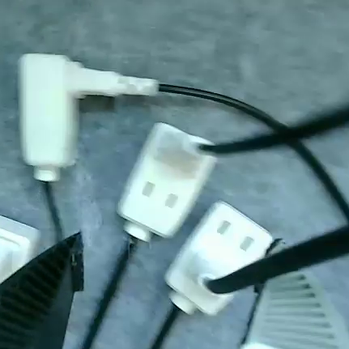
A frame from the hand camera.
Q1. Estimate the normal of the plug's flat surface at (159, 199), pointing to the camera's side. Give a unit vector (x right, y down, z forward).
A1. x=0.07, y=0.23, z=-0.97

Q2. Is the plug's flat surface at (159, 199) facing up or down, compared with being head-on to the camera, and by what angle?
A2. down by 17°

